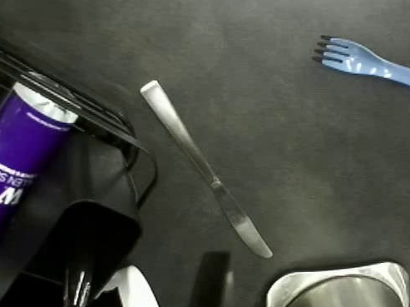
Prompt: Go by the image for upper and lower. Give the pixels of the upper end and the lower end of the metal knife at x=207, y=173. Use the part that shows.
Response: x=146, y=84 and x=266, y=260

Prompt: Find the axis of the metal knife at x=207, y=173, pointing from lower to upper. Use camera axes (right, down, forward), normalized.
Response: [-0.51, -0.77, -0.38]

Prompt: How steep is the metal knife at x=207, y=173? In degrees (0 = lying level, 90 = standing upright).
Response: 1 deg

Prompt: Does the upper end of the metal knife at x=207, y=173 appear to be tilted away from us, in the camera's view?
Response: no

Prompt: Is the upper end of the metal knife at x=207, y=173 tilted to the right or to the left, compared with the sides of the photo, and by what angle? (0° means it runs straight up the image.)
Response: 34 deg left

